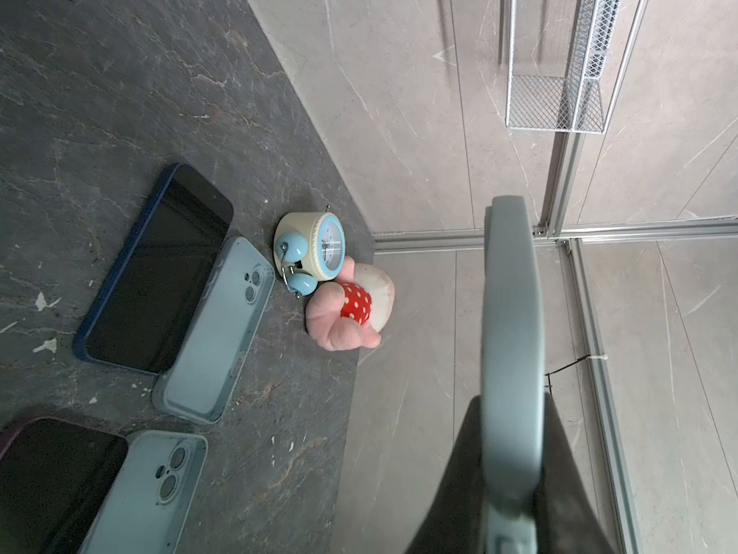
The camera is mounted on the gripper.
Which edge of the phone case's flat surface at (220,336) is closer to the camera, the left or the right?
left

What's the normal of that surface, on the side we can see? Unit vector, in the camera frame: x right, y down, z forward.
x=0.95, y=-0.01, z=-0.32

